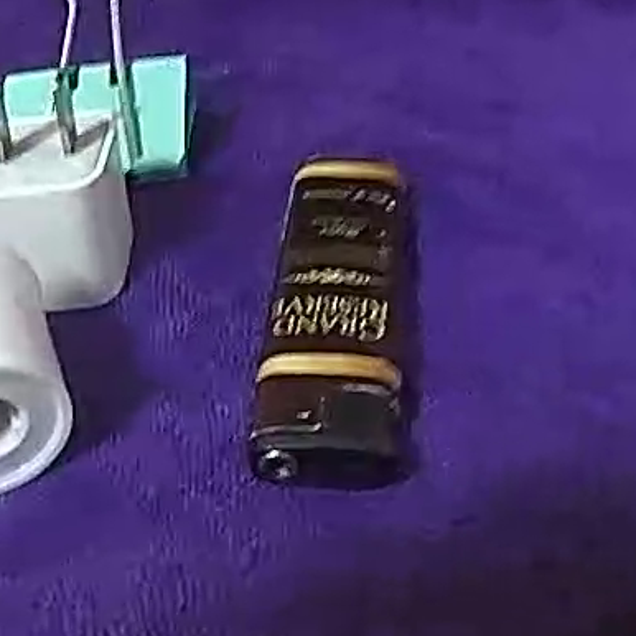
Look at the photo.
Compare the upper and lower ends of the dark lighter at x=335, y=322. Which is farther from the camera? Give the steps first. Ends: lower x=319, y=486; upper x=356, y=159
Axis, upper to lower (right, down, forward): (-0.08, 0.68, -0.73)
Result: The upper end.
